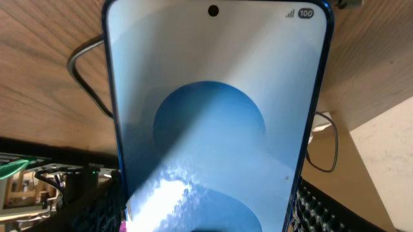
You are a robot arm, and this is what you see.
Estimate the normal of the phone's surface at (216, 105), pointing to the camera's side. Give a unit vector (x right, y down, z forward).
x=-0.04, y=0.35, z=-0.93
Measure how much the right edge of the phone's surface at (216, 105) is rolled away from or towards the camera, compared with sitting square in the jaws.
Towards by 2 degrees.
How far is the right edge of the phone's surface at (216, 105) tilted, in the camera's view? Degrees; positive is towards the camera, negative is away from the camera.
0
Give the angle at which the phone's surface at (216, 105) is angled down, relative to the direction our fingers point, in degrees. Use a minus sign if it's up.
-5
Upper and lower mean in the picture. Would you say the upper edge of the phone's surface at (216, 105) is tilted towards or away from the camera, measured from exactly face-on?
Towards.
